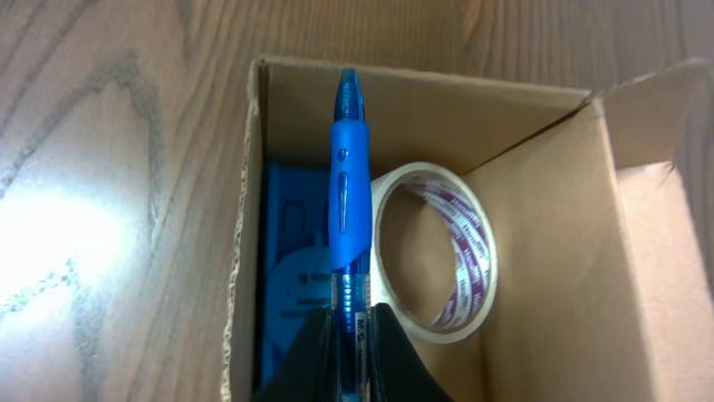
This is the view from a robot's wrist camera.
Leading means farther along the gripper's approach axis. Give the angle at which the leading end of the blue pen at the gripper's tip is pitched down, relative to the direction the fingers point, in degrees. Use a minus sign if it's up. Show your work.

Ends: upper (x=349, y=69); lower (x=352, y=399)
Axis, lower to upper (right, down, forward): (-0.01, -0.99, 0.17)
Fingers: (0.00, -0.42, 0.91)
Result: -55

